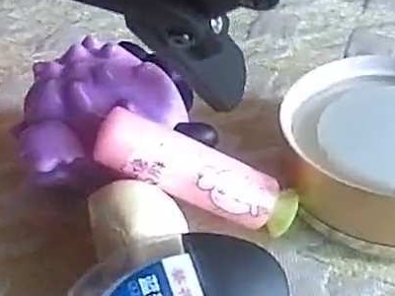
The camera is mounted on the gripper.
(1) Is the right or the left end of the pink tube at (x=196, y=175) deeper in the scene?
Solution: Right.
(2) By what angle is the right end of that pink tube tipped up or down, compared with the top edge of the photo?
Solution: 25 deg down.
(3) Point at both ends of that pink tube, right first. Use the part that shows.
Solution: (x=293, y=220) and (x=98, y=130)
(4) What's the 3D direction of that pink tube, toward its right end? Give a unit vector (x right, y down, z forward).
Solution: (0.88, 0.42, 0.21)
